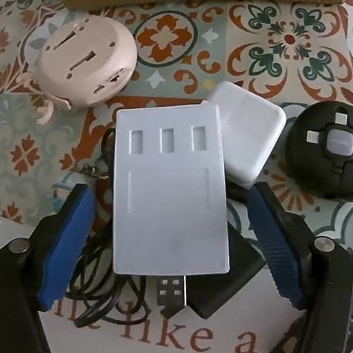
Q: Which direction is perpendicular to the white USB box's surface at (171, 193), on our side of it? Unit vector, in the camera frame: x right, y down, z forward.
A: (-0.11, -0.18, -0.98)
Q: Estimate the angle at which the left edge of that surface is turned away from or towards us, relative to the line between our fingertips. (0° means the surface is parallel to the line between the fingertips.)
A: Away from us by 7°.
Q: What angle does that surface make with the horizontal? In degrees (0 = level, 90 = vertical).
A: 4°.
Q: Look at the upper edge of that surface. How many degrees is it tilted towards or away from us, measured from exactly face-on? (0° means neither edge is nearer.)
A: Away from us by 7°.
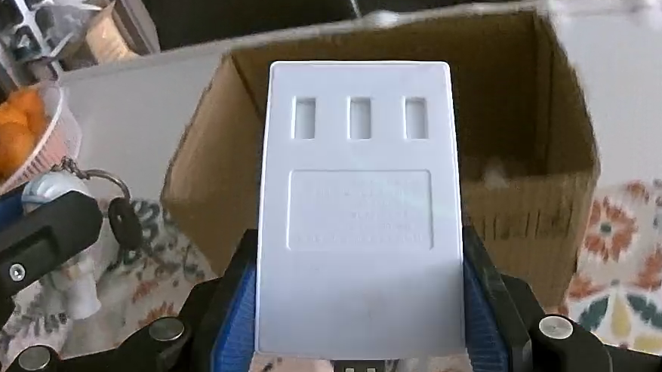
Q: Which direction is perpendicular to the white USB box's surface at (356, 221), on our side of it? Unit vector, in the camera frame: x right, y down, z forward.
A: (-0.09, -0.22, -0.97)
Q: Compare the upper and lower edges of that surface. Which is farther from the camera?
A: The upper edge.
